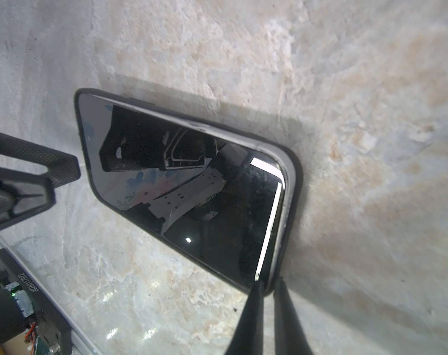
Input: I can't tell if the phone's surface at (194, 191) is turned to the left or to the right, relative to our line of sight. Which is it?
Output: Left.
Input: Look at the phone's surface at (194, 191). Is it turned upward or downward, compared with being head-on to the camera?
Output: Down.
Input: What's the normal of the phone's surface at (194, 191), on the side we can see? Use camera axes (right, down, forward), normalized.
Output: [-0.58, 0.24, -0.78]
